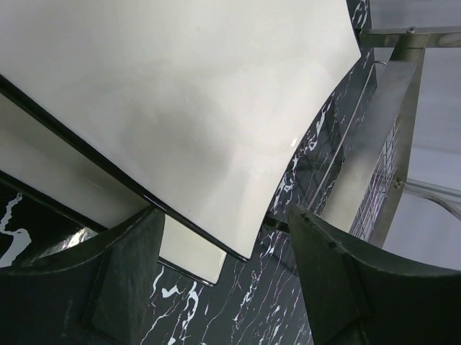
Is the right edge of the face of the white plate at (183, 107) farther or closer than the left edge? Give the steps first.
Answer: Normal (right, down, forward): (0.74, 0.21, -0.64)
Result: farther
